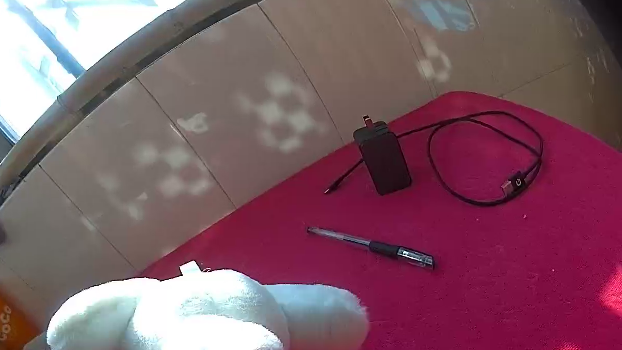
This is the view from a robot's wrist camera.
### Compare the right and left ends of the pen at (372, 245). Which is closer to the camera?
Right.

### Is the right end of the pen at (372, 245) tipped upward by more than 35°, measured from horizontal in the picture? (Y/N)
N

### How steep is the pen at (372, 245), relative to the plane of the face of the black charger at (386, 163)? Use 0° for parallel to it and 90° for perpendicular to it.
44°.

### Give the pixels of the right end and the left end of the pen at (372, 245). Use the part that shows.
(435, 264) and (307, 228)

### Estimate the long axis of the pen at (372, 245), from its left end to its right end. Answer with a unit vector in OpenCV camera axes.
[0.67, 0.00, -0.74]

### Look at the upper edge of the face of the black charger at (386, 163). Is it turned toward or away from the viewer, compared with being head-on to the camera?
Toward.

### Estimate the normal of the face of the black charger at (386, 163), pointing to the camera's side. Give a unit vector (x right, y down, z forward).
[0.02, 0.41, -0.91]

